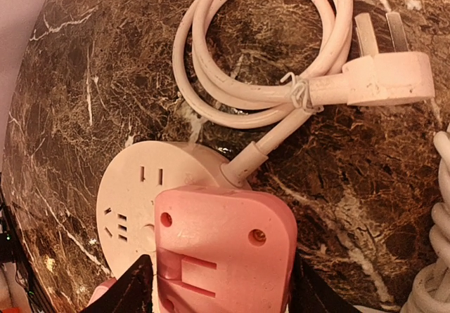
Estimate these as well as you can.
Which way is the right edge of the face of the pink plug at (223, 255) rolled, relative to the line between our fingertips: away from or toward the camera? toward the camera
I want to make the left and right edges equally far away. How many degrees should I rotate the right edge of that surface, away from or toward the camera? turn it away from the camera by 29°
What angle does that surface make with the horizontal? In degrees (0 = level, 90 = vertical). 1°
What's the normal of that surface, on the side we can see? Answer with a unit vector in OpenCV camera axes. (-0.44, 0.01, -0.90)
